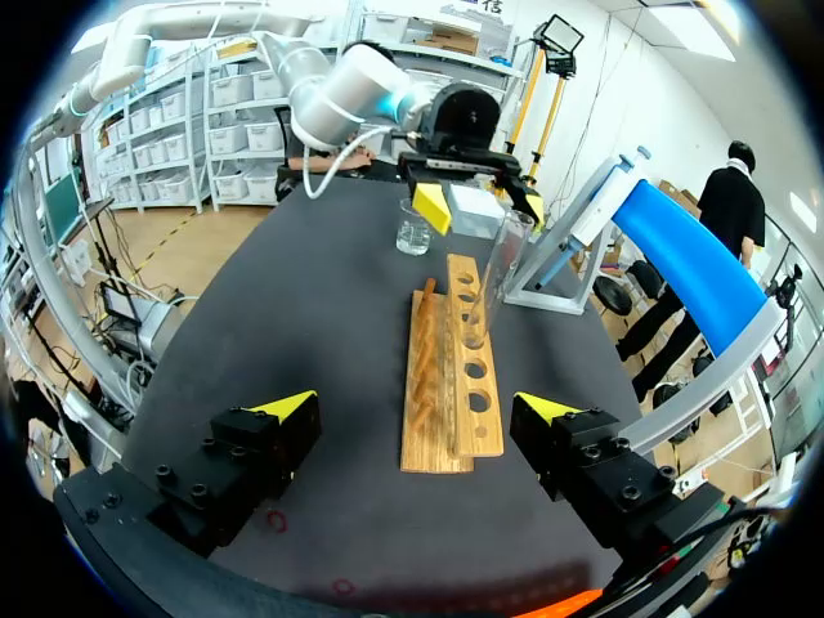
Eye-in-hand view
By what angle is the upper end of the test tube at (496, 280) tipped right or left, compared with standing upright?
2° left
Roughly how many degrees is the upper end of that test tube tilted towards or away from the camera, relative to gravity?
1° away
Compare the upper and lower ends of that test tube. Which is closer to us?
Upper
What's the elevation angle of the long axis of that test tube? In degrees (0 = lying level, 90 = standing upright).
88°
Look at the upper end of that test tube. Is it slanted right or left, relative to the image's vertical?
Right
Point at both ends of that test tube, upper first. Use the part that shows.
(522, 213) and (468, 347)
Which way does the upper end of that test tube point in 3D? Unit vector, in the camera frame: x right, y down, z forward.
[0.14, -0.72, -0.68]
